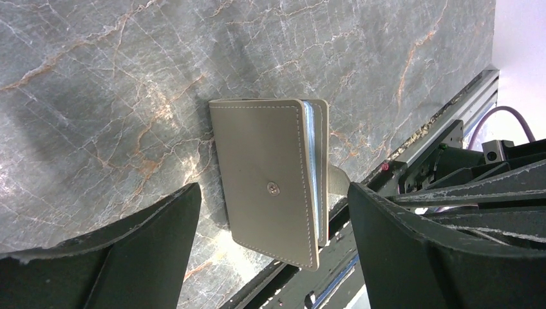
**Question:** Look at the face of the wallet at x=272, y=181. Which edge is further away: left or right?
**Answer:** the left edge

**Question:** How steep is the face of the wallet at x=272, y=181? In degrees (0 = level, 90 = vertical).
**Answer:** 76 deg

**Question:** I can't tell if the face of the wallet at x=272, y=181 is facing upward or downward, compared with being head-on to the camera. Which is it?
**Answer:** downward

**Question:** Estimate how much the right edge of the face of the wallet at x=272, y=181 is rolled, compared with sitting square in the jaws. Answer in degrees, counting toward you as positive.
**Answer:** 37

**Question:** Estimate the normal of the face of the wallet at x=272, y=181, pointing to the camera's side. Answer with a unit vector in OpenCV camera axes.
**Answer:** x=-0.61, y=0.29, z=-0.74

